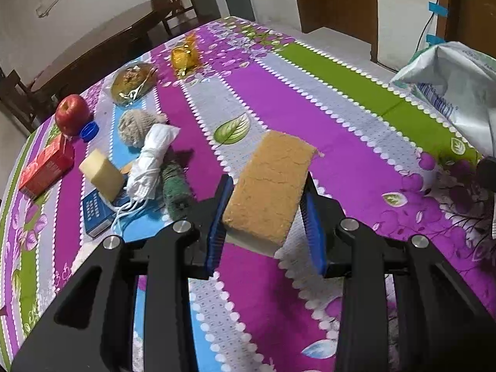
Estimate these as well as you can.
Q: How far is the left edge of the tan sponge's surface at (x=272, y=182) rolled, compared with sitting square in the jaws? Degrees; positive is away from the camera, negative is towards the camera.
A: -6
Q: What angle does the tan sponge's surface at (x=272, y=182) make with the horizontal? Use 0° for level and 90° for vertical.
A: 24 degrees.
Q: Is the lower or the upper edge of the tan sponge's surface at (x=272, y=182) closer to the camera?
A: The lower edge.
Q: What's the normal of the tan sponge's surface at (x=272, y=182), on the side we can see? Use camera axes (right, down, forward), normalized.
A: [0.06, -0.33, -0.94]
